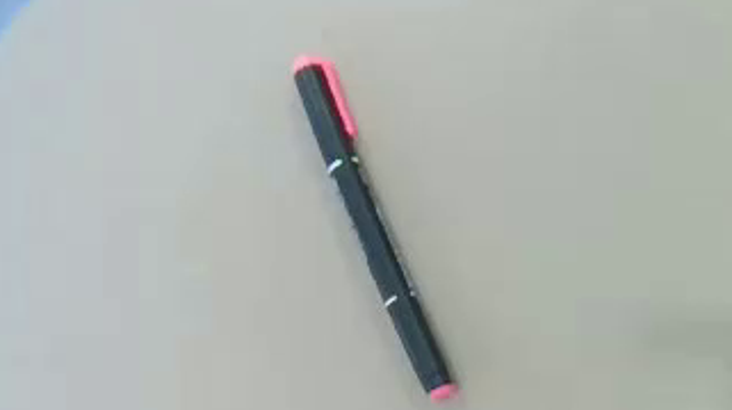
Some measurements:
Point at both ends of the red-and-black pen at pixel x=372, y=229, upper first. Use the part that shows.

x=306, y=55 and x=444, y=400

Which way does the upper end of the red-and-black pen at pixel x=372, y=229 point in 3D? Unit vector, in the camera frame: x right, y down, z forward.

x=-0.34, y=-0.84, z=0.42

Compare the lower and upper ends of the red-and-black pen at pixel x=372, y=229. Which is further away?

upper

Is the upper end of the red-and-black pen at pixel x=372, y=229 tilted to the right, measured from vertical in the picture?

no

